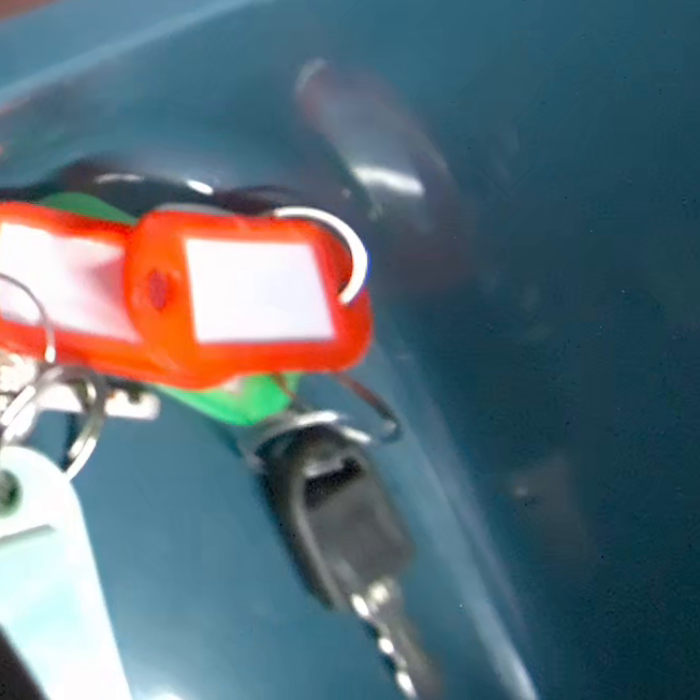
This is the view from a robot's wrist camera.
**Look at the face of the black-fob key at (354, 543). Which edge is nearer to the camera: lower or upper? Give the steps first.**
Normal (right, down, forward): [0.74, 0.11, -0.66]
Result: upper

